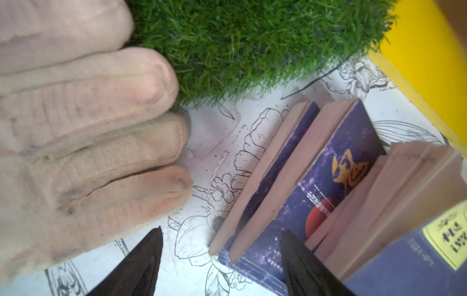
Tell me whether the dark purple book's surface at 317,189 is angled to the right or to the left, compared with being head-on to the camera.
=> Right
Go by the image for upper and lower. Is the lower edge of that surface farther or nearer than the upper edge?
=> Farther
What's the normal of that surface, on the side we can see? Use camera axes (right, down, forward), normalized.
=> x=0.42, y=0.27, z=-0.87
